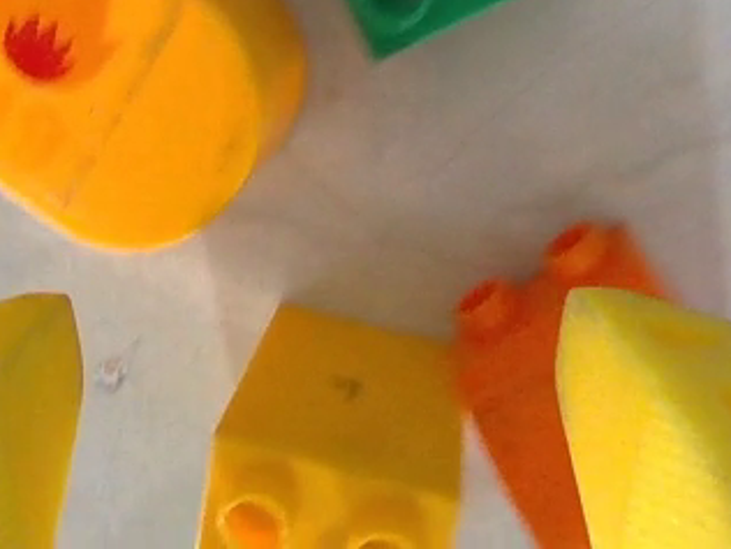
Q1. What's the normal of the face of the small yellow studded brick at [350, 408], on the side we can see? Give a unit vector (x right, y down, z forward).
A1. [0.15, -0.90, -0.42]

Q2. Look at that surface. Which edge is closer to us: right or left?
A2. Left

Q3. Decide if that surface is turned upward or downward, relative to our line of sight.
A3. Up

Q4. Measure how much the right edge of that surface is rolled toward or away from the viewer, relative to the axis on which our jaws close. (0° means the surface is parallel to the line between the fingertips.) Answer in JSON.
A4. {"direction": "away", "degrees": 8}

